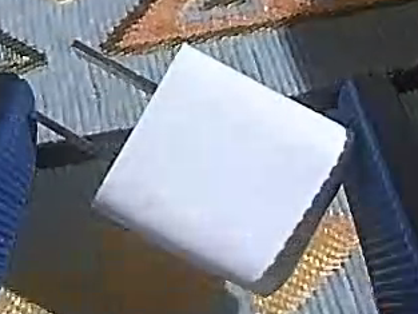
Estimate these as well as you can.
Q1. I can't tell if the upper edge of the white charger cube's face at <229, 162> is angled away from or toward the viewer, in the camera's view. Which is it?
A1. away

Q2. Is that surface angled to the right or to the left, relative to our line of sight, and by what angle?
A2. 5 degrees right

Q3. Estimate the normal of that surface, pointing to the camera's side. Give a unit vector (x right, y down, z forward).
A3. [0.06, -0.17, -0.98]

